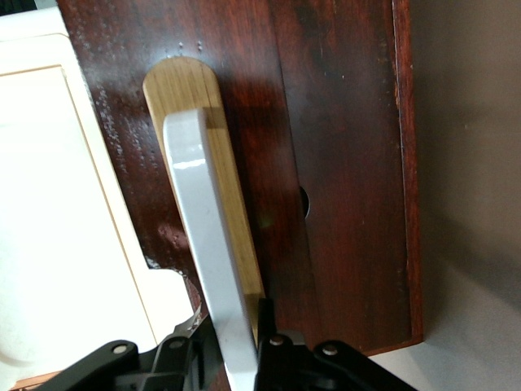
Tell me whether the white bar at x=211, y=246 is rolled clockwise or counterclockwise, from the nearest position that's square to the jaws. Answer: counterclockwise
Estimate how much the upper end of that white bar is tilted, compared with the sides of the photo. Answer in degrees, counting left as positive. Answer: 15
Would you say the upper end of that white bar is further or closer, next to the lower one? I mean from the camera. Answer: closer
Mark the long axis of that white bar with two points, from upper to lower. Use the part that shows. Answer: x=176, y=113 and x=250, y=390
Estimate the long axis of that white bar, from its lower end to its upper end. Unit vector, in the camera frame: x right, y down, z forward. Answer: x=-0.20, y=-0.95, z=-0.26
